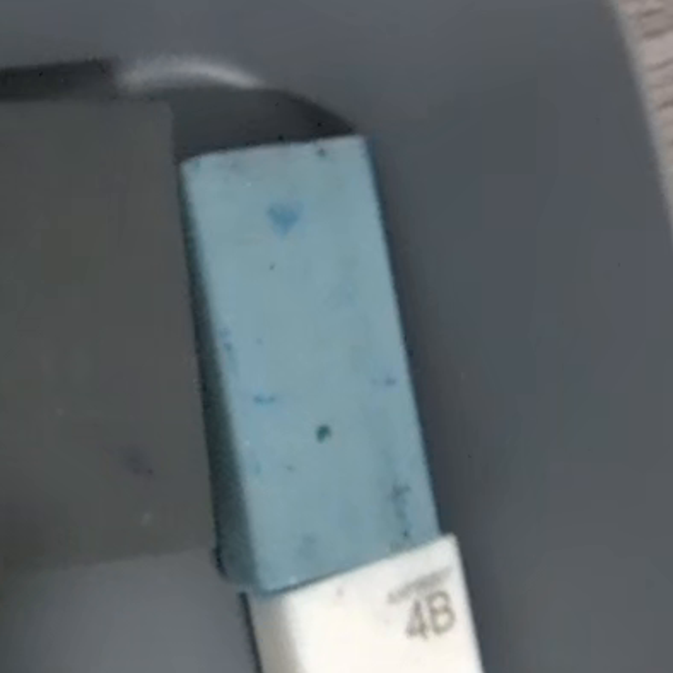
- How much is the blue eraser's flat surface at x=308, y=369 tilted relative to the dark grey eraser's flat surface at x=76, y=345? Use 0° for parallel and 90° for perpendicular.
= 2 degrees
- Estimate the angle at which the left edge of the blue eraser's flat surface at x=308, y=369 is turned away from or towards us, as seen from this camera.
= 34 degrees towards
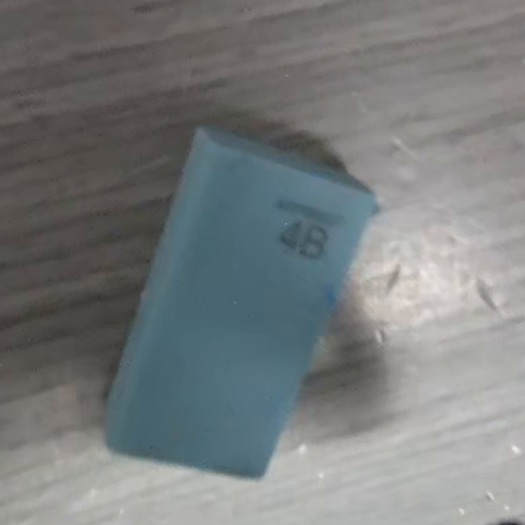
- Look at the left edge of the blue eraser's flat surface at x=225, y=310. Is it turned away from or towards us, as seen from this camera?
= towards
